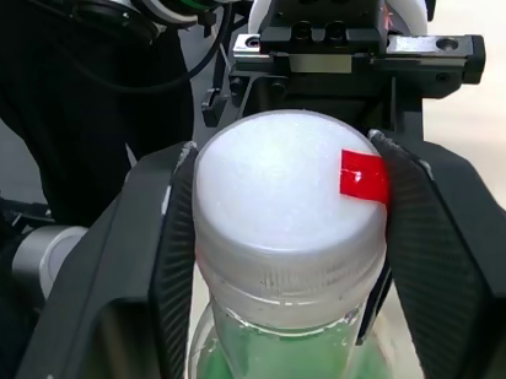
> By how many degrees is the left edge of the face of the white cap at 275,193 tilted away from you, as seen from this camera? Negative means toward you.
-3
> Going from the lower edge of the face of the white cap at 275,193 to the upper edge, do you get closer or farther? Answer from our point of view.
Farther
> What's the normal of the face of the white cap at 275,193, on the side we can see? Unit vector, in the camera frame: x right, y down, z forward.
[0.00, -0.58, -0.82]
